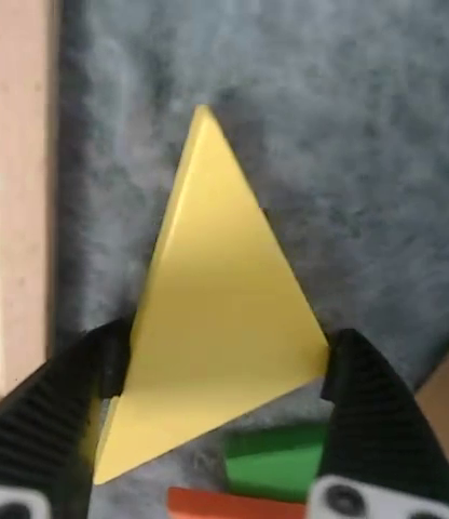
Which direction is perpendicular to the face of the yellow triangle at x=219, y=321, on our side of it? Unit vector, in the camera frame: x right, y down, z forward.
[0.16, 0.43, -0.89]
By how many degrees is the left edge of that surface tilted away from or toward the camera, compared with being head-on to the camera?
Toward the camera by 10°.
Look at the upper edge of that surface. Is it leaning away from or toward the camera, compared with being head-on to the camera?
Toward the camera.
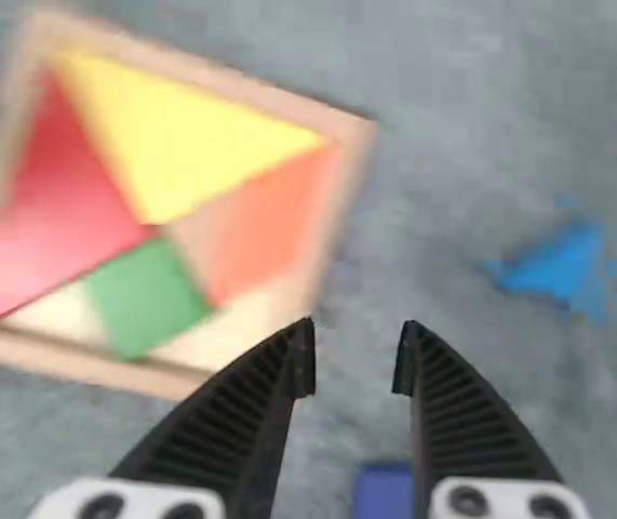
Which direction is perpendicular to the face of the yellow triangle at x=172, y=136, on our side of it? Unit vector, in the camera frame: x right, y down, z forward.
[0.05, 0.17, -0.99]
